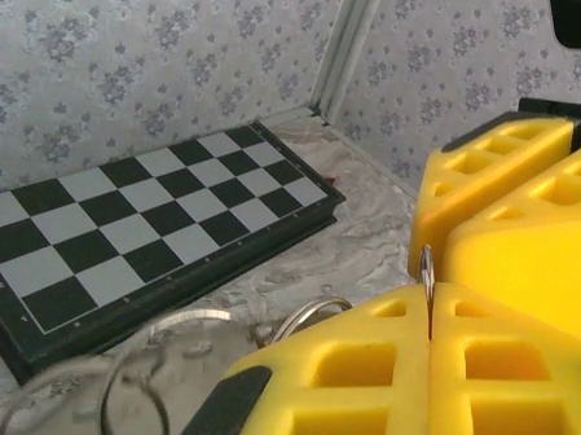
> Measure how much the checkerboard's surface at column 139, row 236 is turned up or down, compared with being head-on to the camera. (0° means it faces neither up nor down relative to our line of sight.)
42 degrees up
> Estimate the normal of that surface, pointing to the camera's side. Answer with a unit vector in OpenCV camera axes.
[0.24, -0.69, -0.68]
